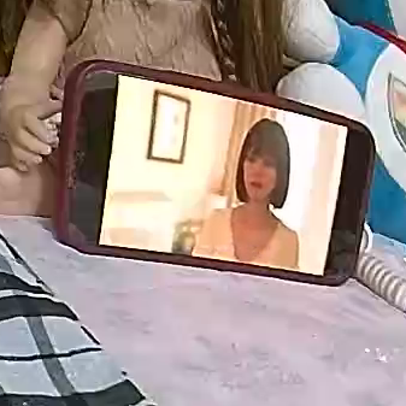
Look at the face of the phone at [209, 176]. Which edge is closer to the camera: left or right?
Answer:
Left.
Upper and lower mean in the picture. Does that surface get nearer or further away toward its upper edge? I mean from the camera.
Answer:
Nearer.
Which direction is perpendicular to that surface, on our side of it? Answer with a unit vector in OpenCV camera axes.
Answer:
x=0.50, y=0.19, z=-0.84
